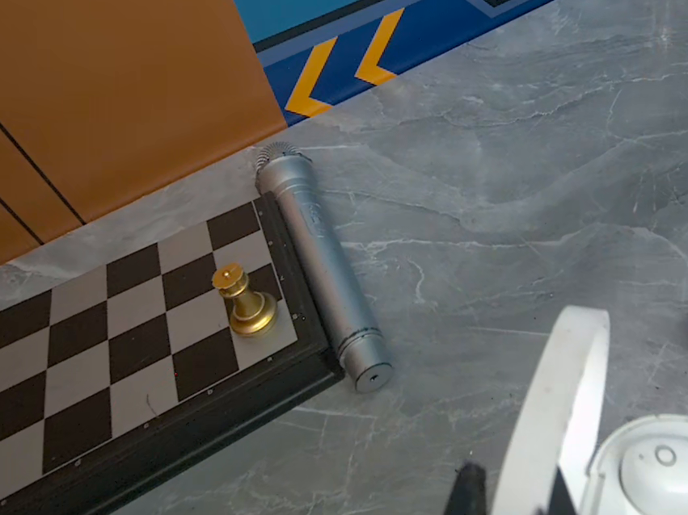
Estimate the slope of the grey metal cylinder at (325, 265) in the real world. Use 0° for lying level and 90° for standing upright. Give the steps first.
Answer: Ends: lower (376, 388); upper (274, 141)
Axis, upper to lower (right, down, forward): [0.33, 0.69, -0.65]
Up: [-0.30, -0.64, -0.71]
Result: 4°
